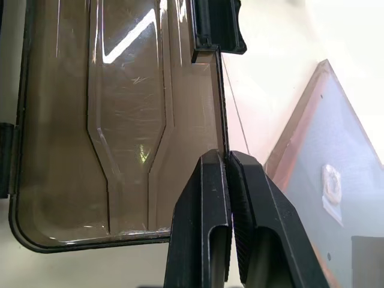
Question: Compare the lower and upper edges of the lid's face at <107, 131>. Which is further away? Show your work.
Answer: Normal (right, down, forward): [0.30, -0.24, -0.92]
Result: Upper.

